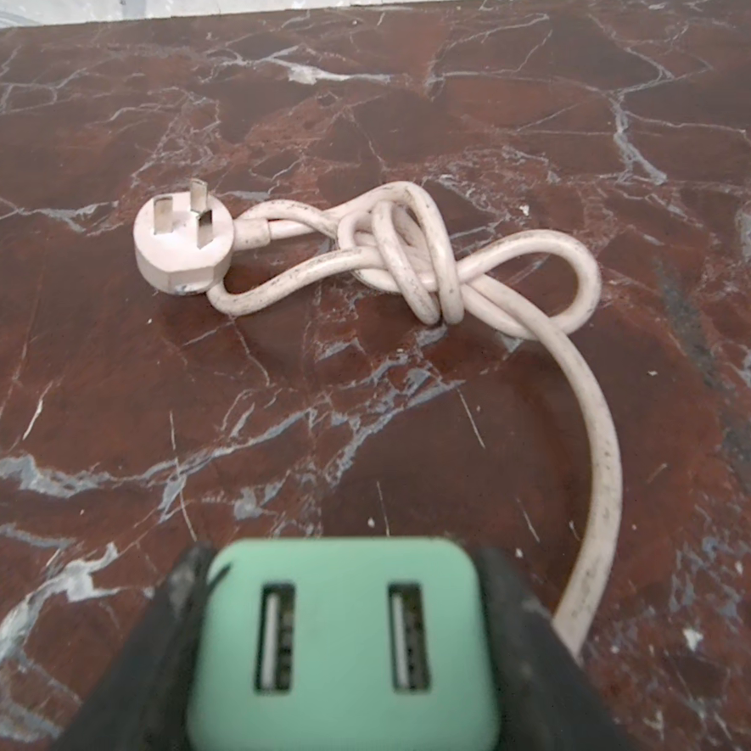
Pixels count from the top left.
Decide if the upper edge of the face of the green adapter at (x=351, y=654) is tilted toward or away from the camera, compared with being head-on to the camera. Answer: away
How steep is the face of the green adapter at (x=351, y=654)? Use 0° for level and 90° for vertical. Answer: 1°
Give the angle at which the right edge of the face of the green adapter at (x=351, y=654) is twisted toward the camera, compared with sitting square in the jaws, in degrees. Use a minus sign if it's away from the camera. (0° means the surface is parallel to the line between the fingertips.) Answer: 1
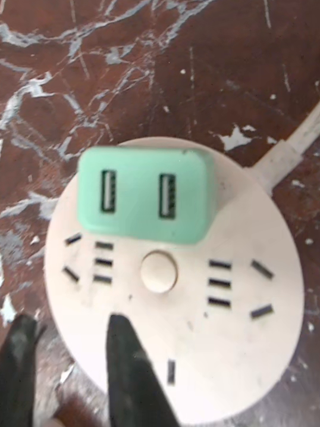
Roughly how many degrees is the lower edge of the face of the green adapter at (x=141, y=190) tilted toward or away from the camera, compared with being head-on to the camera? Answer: 4° away
